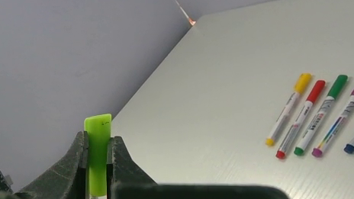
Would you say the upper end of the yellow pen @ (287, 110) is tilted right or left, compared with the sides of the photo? Right
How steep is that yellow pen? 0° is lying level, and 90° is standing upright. 0°
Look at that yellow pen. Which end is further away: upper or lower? The upper end
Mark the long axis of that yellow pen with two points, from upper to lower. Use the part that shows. (307, 73) and (268, 145)
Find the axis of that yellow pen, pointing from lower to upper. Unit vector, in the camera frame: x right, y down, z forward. x=0.52, y=-0.74, z=0.42
